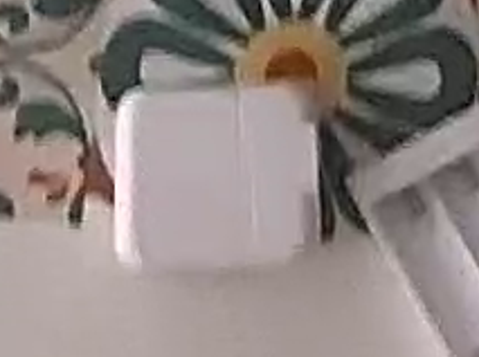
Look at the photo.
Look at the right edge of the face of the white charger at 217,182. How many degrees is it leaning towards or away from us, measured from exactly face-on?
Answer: 1° towards us
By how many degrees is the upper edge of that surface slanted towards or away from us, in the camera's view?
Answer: 2° away from us
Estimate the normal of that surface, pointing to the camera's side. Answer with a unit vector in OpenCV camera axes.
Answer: [0.00, -0.04, -1.00]
